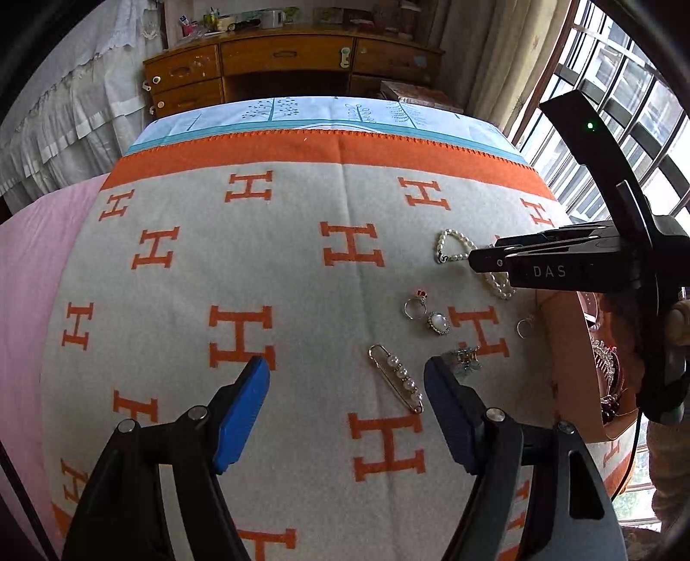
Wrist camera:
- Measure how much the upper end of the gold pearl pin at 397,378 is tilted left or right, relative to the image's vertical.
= 37° left
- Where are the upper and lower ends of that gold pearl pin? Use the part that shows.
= 372,344 and 422,411
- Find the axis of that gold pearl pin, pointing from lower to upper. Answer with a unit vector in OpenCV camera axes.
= x=-0.57, y=-0.74, z=0.36
